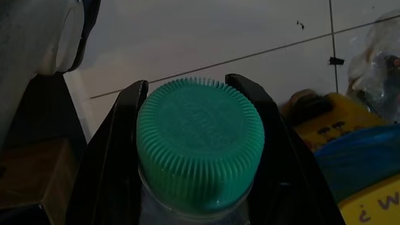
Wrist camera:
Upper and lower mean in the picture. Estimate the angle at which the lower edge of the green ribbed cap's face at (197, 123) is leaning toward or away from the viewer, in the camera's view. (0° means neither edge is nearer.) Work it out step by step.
Normal (right, down, forward): x=0.09, y=-0.60, z=-0.79
Result: 35° toward
